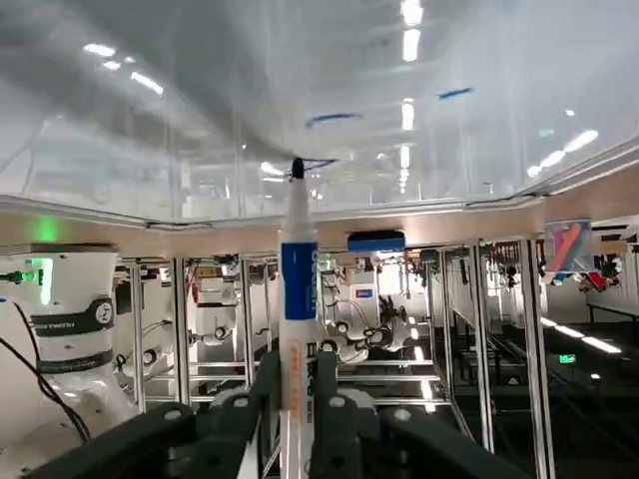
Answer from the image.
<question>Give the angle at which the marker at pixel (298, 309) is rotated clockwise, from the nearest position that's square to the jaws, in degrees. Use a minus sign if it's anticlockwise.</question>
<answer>1</answer>
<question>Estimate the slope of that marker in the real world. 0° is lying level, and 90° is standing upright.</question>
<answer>84 degrees</answer>
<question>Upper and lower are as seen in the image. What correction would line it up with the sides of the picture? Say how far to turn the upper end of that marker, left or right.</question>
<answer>Turn it 1 degree left</answer>
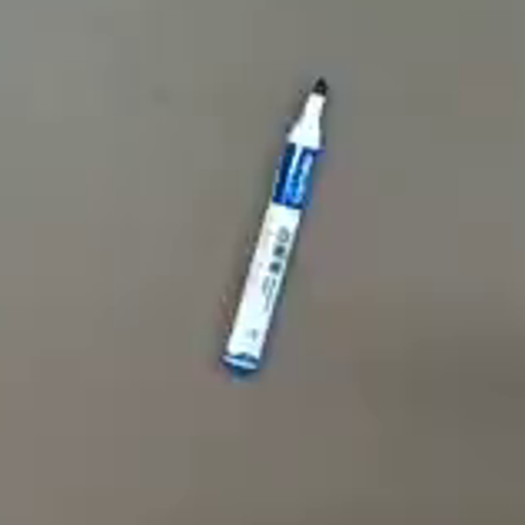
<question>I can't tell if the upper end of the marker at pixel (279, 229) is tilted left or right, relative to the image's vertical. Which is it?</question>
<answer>Right</answer>
